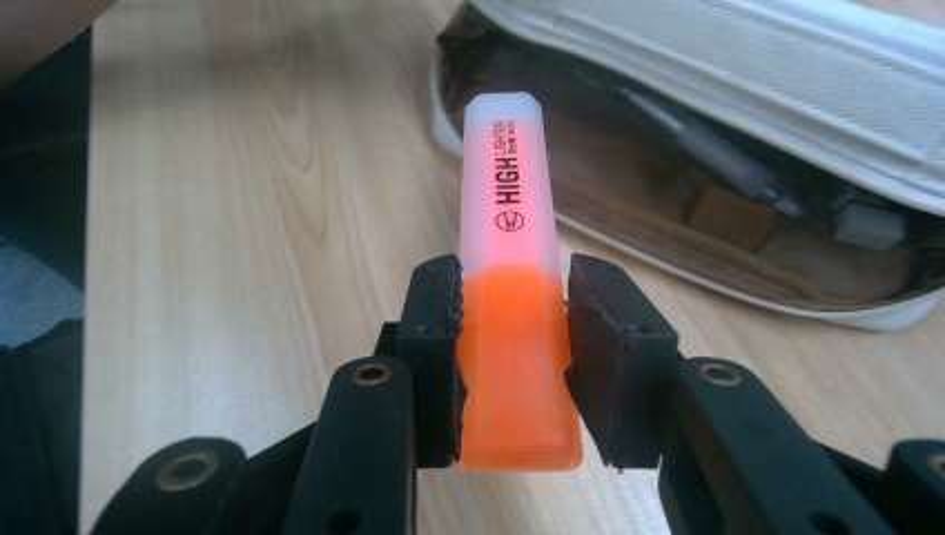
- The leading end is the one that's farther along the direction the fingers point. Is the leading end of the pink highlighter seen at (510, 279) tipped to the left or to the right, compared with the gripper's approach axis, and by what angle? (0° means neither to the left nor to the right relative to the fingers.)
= Right by 2°.
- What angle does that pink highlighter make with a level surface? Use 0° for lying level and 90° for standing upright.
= 12°.
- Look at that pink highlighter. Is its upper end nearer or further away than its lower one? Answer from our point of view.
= Further away.
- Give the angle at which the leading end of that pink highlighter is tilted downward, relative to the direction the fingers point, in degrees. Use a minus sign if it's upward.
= -32
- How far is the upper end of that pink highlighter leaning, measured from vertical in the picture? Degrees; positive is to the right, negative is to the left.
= -2
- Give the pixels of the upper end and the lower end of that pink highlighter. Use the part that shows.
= (503, 93) and (517, 469)
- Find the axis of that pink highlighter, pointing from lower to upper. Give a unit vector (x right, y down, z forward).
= [0.02, -0.76, 0.65]
